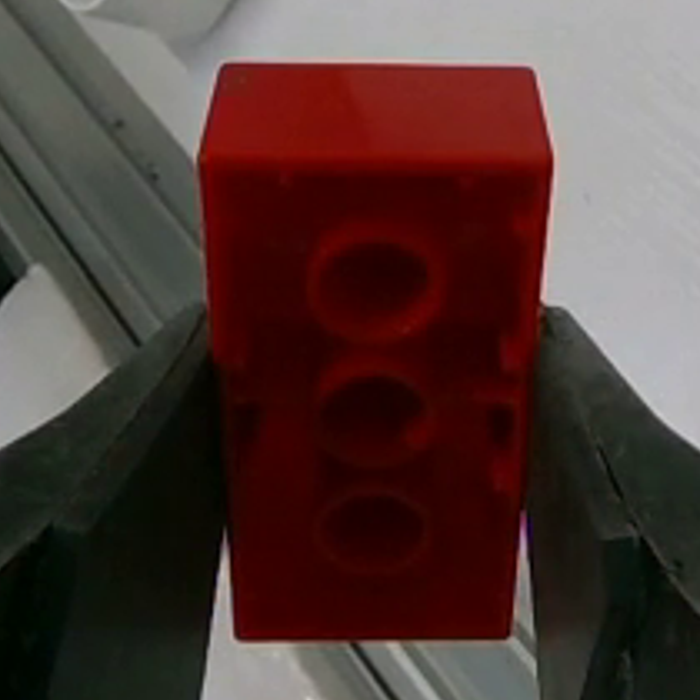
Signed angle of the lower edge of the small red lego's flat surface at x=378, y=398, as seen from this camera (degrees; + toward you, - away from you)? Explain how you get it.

Normal (right, down, forward): [-0.02, 0.60, -0.80]
Result: -39

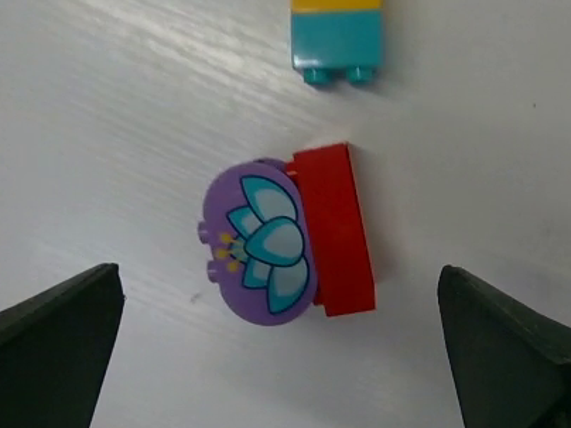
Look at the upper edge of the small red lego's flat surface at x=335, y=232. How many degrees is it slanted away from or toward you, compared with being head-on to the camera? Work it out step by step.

Normal (right, down, forward): [-0.13, 0.16, -0.98]
Result: toward me by 11 deg

